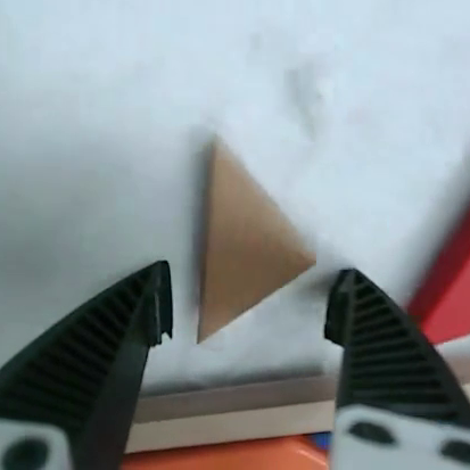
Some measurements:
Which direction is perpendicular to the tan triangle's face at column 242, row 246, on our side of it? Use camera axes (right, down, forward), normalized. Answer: x=0.06, y=0.45, z=-0.89
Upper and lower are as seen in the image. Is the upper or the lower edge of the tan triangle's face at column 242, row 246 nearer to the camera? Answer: the upper edge
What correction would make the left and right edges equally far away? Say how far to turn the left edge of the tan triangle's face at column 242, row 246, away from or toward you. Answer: turn it 4° away from me
